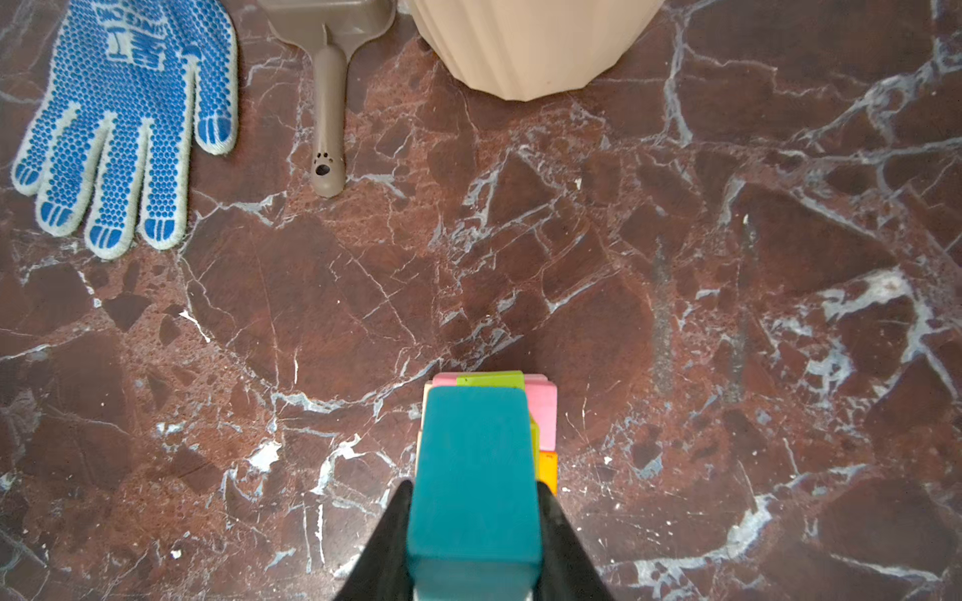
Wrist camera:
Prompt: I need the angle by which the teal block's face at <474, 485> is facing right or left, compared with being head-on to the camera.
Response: 1° right

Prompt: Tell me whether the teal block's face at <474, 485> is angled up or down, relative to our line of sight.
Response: Up

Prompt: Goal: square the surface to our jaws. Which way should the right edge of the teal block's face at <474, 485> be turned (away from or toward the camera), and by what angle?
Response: 0°

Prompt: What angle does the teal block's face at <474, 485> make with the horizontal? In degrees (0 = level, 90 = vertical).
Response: 45°

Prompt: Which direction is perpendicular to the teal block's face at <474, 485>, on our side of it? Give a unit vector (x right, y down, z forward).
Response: [0.03, -0.76, -0.64]

